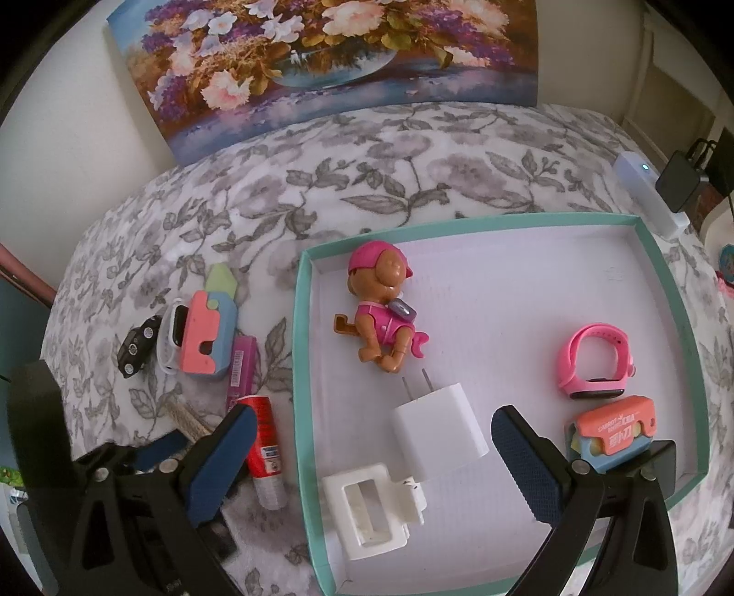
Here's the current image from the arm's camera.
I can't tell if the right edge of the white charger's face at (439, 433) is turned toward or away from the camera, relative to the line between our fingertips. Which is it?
Toward.
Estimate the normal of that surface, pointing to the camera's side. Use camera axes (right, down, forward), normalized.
(-0.17, -0.44, -0.88)
